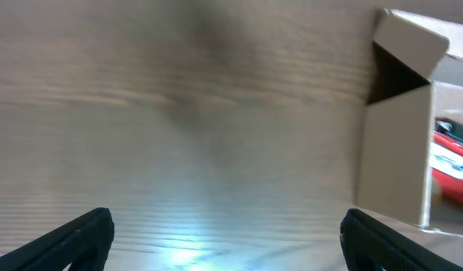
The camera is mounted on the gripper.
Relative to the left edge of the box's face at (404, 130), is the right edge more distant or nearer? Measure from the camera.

nearer

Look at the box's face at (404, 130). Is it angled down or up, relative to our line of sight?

up

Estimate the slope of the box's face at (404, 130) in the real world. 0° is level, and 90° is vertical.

87 degrees

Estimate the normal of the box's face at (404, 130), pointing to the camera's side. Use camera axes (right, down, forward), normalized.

x=-0.98, y=-0.18, z=-0.04

